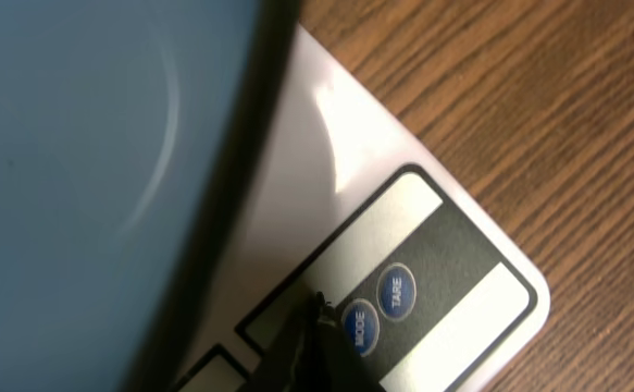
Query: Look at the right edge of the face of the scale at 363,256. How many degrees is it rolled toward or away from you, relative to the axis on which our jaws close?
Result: 2 degrees away
